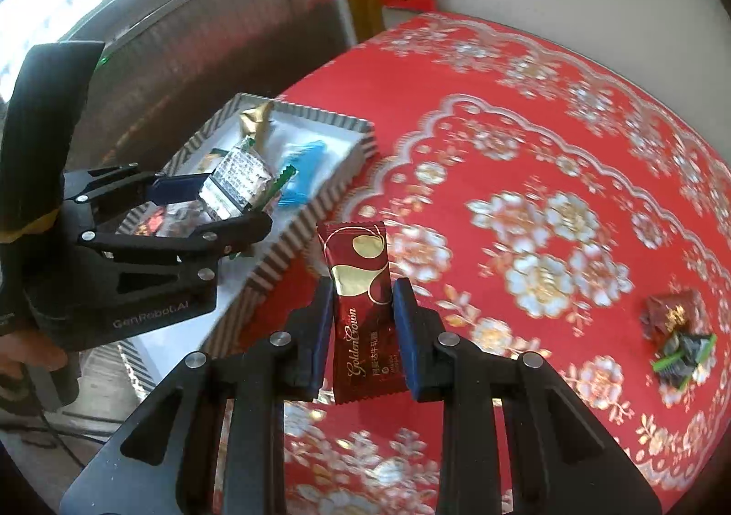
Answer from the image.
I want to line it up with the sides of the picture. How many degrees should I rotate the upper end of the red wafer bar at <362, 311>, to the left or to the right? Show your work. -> Ends: upper <353, 221>; lower <372, 400>
Result: Turn it 6 degrees right
